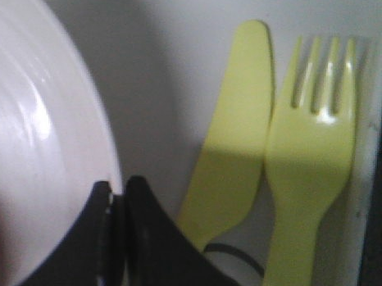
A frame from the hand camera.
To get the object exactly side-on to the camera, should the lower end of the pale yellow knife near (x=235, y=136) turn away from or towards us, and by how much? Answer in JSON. {"turn": "away", "degrees": 4}
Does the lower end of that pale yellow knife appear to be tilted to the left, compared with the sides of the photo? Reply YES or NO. YES
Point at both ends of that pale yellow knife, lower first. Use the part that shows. (x=206, y=252) and (x=265, y=22)
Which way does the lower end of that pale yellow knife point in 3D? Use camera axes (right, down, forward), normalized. x=-0.26, y=0.97, z=-0.02
